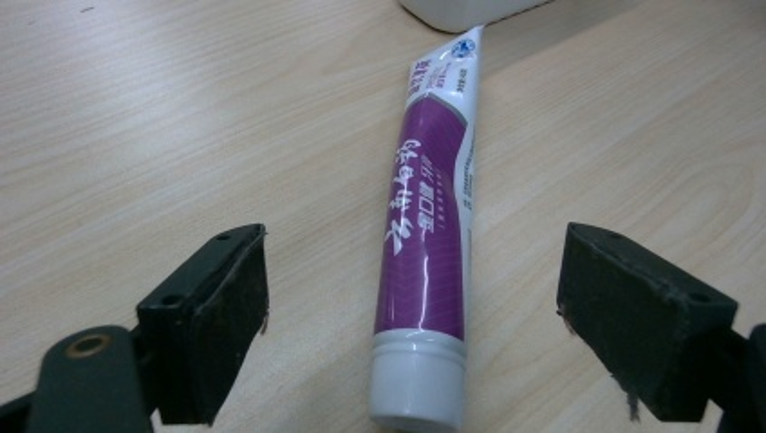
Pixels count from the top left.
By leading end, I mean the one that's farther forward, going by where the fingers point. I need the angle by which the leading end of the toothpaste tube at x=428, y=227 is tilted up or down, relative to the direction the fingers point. Up by 37 degrees.
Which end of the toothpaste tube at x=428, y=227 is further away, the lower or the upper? Upper.
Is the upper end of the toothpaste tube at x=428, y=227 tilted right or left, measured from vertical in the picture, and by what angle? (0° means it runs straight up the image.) Right by 5 degrees.
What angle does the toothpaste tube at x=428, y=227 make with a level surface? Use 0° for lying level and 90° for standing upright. 0 degrees.
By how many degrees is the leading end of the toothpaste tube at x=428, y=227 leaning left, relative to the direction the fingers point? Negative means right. -10
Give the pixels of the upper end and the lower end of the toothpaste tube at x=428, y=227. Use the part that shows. x=446, y=26 and x=409, y=430
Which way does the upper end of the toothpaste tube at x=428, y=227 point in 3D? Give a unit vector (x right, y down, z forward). x=0.14, y=-0.80, z=0.58
